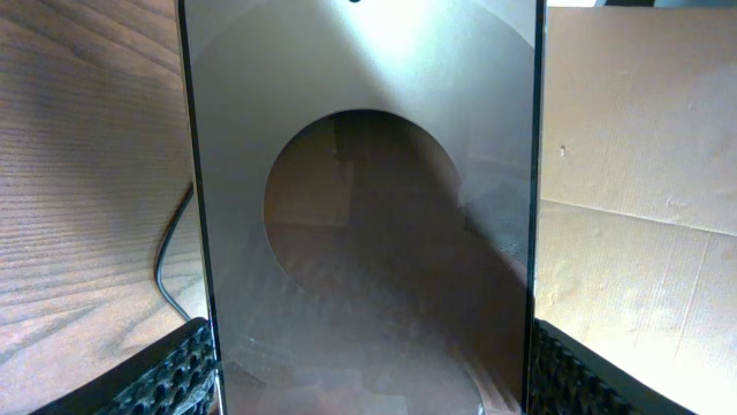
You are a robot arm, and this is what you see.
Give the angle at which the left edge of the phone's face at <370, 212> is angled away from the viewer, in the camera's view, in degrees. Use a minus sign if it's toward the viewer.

3

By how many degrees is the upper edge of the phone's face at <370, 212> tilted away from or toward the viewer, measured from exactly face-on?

11° toward

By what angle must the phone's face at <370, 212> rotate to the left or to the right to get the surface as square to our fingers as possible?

turn it 3° right

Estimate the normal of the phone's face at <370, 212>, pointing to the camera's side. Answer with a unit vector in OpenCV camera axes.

(-0.06, 0.18, -0.98)

